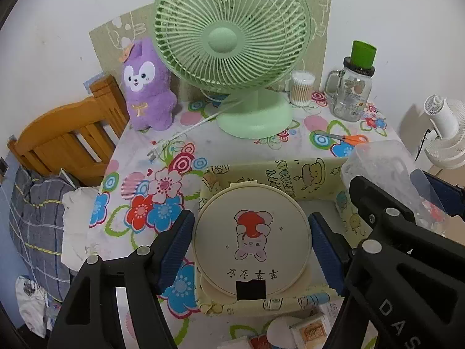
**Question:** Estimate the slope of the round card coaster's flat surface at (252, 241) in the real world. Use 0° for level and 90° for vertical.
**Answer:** 16 degrees

